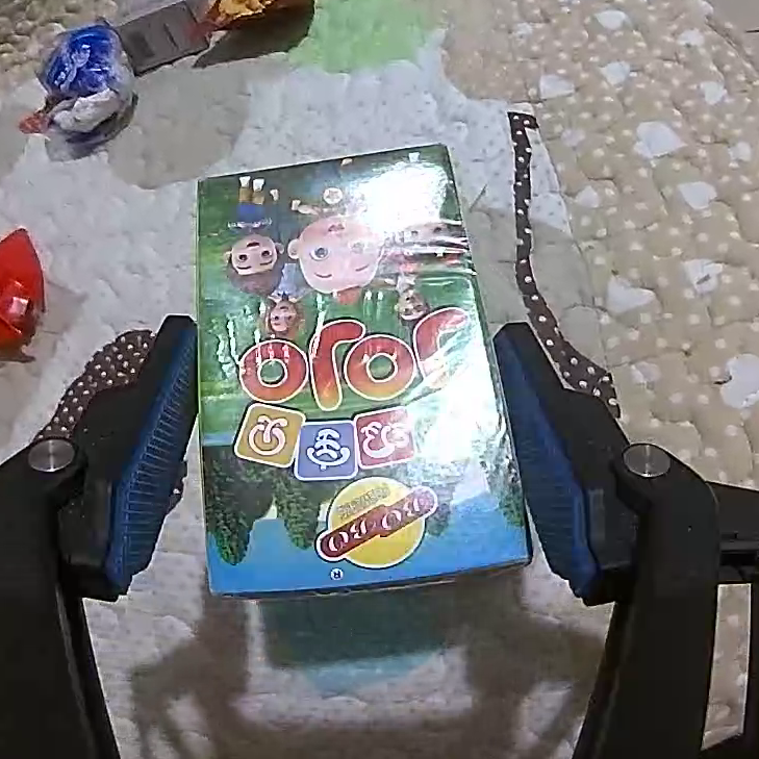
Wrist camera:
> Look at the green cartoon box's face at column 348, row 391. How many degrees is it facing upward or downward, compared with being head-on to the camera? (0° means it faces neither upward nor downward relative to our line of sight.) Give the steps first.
Normal (right, down, forward): [-0.05, -0.27, -0.96]
Result: 15° up.
